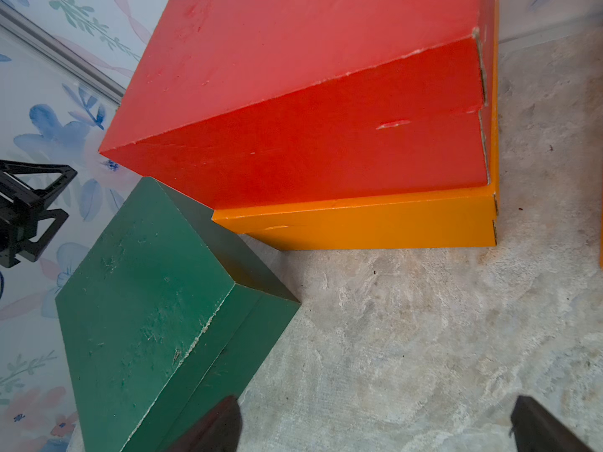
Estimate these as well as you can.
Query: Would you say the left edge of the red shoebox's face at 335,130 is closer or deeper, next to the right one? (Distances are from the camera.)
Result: Deeper.
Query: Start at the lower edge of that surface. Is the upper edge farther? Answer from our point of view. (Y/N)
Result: N
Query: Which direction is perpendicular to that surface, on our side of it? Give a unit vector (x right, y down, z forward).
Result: (-0.22, 0.93, -0.30)
